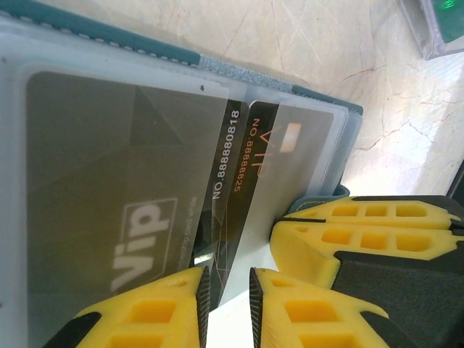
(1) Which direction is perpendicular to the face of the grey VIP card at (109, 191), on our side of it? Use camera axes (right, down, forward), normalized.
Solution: x=0.66, y=0.35, z=-0.66
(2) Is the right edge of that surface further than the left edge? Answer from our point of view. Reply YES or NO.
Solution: YES
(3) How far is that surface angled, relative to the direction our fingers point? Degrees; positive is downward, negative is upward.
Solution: 2
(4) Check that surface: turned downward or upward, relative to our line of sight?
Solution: Down.
